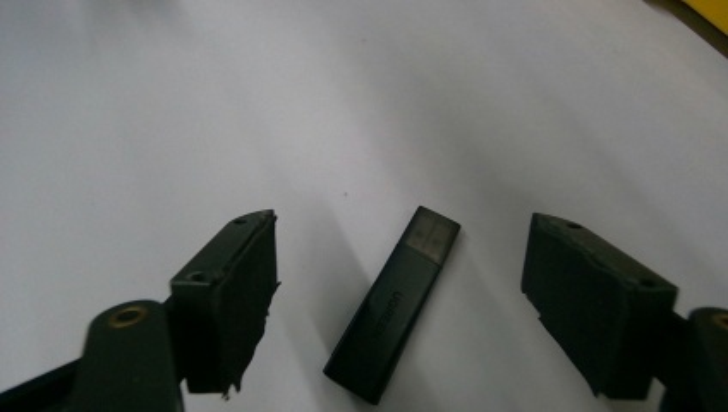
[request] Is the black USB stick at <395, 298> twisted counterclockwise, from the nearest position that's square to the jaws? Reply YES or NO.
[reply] NO
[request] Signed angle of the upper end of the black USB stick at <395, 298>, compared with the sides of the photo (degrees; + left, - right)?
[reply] -27
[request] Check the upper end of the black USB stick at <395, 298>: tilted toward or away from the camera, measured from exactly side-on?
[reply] Away from the camera
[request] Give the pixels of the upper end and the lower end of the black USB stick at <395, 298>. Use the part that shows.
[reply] <438, 214> and <348, 389>
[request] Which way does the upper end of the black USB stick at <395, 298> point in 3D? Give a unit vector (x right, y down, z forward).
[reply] x=0.48, y=-0.82, z=0.30
